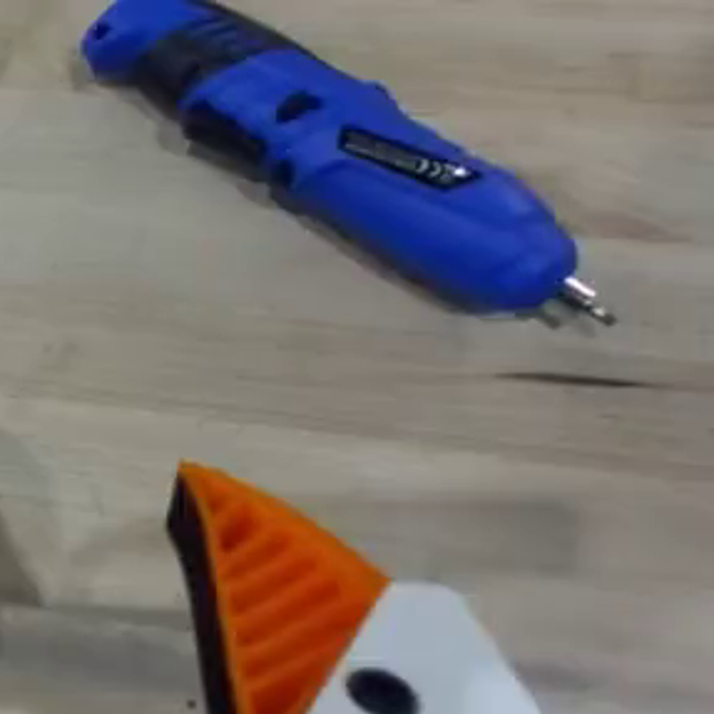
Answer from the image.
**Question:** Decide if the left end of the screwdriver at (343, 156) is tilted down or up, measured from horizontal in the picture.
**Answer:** Up.

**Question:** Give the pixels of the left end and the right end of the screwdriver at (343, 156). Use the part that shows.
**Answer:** (102, 5) and (613, 324)

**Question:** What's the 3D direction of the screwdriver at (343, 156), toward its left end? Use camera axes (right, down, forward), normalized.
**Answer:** x=-0.79, y=-0.60, z=-0.06

